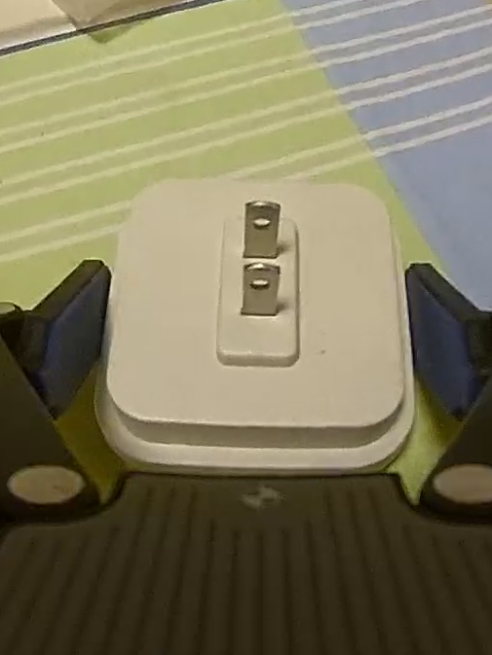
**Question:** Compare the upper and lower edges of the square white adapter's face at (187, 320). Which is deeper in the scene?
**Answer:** upper

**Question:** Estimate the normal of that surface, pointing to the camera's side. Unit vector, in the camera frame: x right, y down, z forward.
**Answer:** (0.01, -0.42, -0.91)

